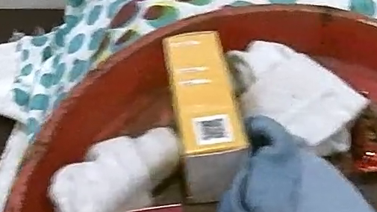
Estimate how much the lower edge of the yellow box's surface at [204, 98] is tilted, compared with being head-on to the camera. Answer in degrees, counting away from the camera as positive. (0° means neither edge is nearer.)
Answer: -40
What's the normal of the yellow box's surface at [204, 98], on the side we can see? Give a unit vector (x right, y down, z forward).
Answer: x=-0.05, y=-0.63, z=-0.78
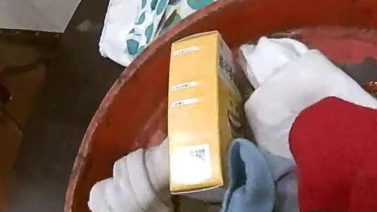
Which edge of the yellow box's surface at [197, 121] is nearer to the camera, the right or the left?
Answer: right
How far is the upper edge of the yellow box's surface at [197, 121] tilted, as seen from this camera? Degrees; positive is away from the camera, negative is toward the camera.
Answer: 20
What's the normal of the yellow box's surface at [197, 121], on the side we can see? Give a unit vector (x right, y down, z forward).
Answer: x=-0.44, y=-0.35, z=-0.83
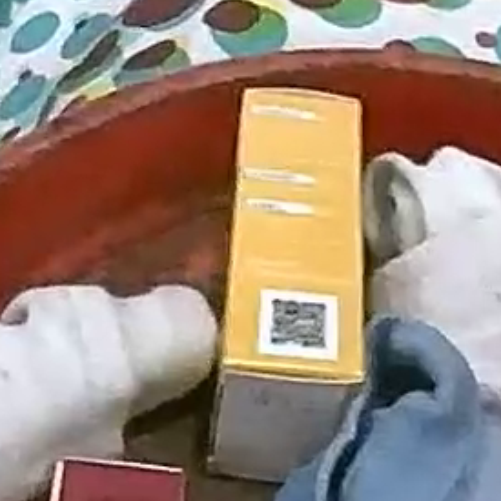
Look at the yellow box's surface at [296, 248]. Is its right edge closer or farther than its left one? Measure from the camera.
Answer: farther
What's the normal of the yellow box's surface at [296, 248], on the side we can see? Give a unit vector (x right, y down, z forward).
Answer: x=0.10, y=-0.61, z=-0.79
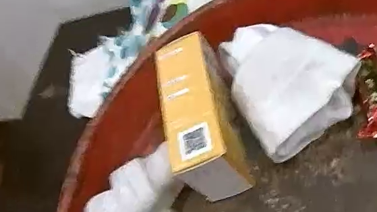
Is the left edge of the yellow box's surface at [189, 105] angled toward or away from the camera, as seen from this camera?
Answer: away
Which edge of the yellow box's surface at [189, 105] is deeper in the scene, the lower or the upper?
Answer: upper
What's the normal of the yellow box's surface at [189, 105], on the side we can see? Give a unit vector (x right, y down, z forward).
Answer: x=-0.45, y=-0.47, z=-0.76
